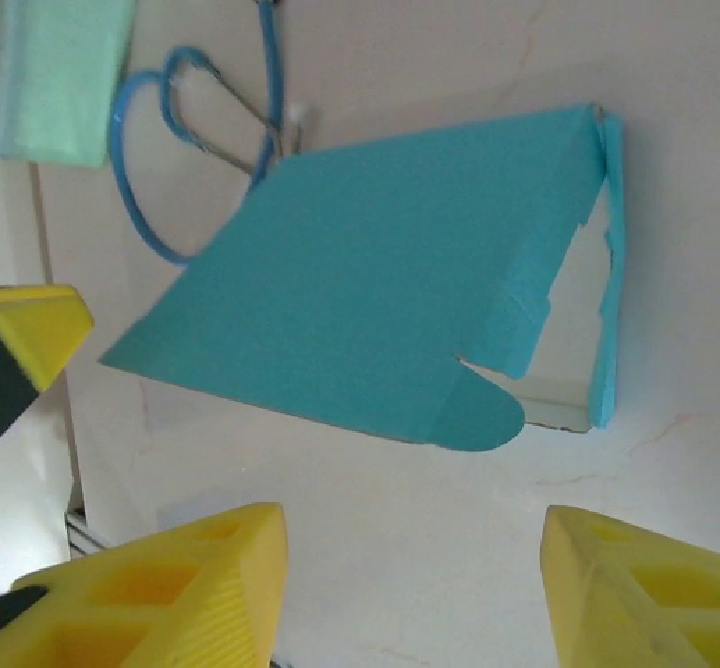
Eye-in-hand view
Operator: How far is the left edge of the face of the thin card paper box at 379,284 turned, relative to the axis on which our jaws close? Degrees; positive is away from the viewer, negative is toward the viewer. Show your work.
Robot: Normal (right, down, forward): (-0.47, -0.65, -0.60)
Line between the fingertips: (1.00, 0.01, -0.09)
Result: 24
